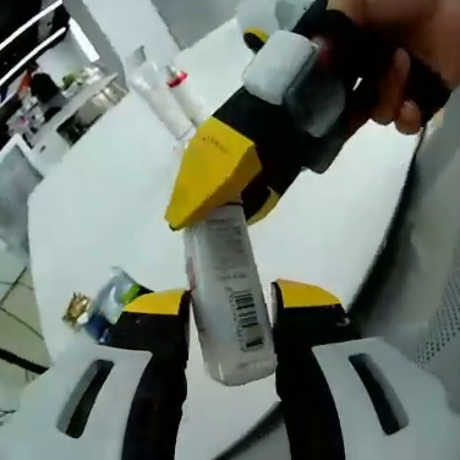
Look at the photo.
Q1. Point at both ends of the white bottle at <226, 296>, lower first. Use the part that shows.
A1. <243, 384> and <212, 207>

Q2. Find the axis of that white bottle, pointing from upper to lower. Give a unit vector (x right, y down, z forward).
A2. x=0.17, y=0.93, z=-0.33

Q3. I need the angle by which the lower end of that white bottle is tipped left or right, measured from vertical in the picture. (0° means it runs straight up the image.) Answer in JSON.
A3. {"direction": "right", "degrees": 10}

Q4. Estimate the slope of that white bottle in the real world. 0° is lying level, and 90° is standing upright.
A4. 18°

